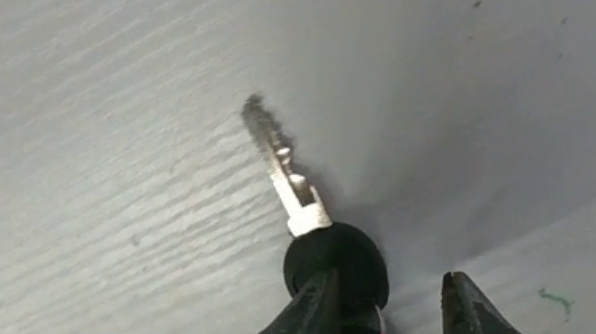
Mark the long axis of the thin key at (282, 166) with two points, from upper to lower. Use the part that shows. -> (248, 97) and (315, 232)
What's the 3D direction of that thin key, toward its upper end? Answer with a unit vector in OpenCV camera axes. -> (-0.42, -0.88, -0.22)
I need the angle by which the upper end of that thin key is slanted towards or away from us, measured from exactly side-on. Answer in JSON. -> {"direction": "towards", "degrees": 12}
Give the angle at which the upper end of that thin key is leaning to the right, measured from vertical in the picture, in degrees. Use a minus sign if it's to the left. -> -26
